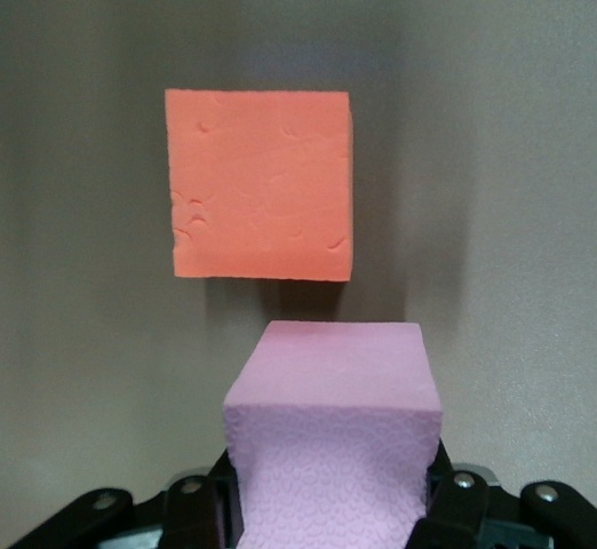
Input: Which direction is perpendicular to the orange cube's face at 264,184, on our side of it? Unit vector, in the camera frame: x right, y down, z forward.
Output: x=-0.24, y=0.14, z=-0.96
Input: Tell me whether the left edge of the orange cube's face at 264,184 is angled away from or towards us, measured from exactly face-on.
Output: Away from us.
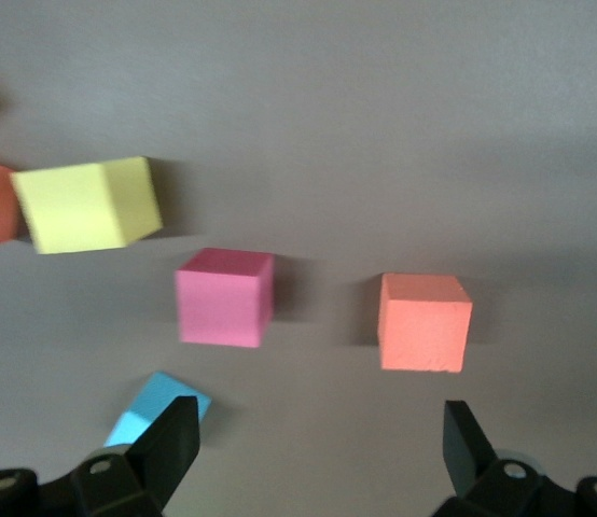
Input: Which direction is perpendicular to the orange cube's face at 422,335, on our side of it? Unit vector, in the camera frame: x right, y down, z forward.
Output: x=-0.15, y=0.29, z=-0.94
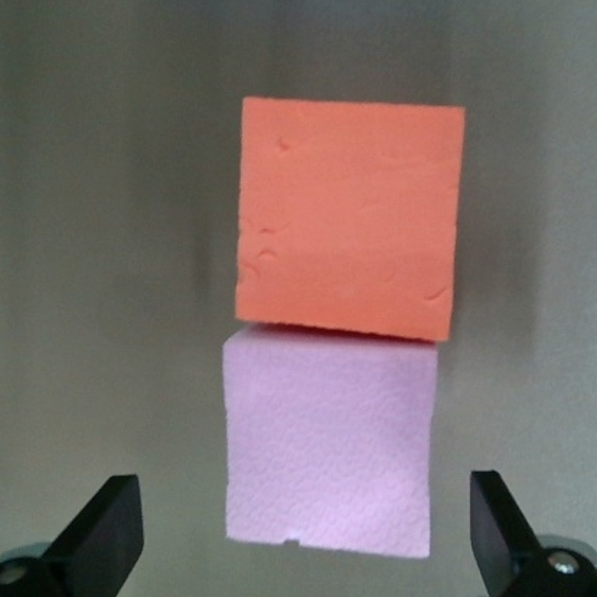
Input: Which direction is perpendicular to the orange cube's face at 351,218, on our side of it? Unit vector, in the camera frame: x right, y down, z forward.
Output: x=-0.29, y=0.13, z=-0.95
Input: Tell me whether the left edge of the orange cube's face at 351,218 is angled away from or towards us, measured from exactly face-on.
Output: Away from us.
